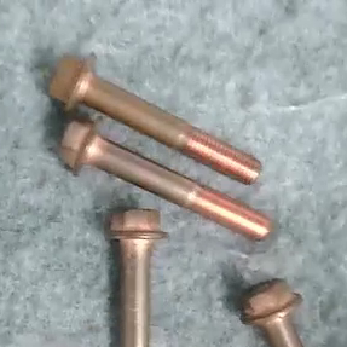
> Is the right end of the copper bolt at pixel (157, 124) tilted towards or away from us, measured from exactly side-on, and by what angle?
away by 4 degrees
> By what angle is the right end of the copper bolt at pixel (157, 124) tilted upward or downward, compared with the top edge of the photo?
down by 28 degrees
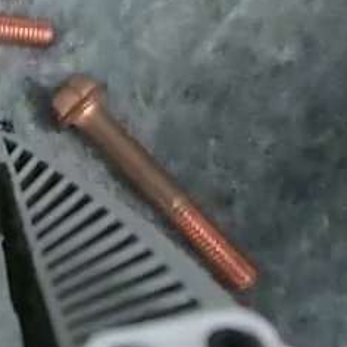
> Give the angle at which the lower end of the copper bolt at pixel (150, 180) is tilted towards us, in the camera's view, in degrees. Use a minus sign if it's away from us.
-6
